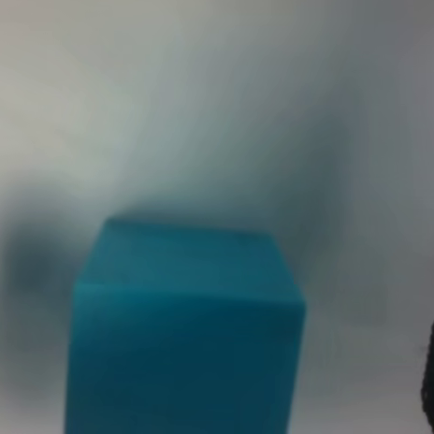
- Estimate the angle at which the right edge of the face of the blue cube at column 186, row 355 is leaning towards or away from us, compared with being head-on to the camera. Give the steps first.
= Normal (right, down, forward): x=0.10, y=0.21, z=-0.97
Result: 3° away
